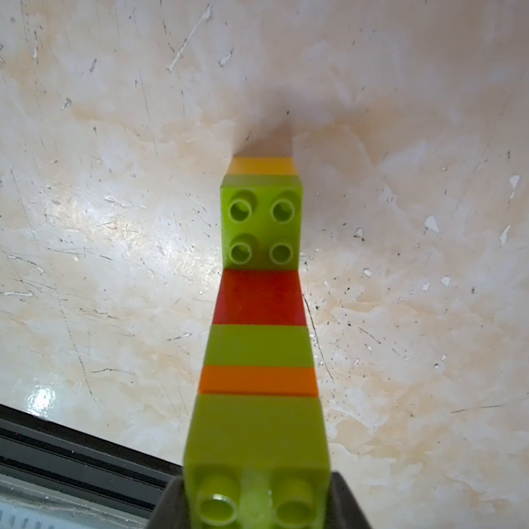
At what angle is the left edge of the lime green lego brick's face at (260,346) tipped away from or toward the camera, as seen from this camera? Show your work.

Normal (right, down, forward): [0.00, -0.88, -0.47]
Result: 1 degree away from the camera

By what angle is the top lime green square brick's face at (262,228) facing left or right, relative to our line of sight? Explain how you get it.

Normal (right, down, forward): [0.05, 0.26, -0.96]
Result: 3 degrees right

